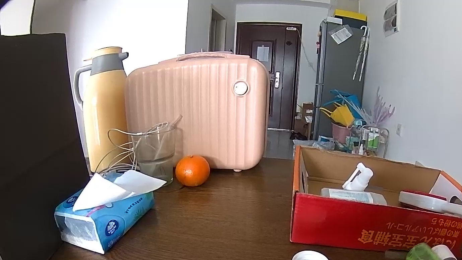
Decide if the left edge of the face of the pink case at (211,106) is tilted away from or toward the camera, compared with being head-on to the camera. away
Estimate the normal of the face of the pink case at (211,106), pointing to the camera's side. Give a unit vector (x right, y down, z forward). (-0.17, 0.20, -0.96)
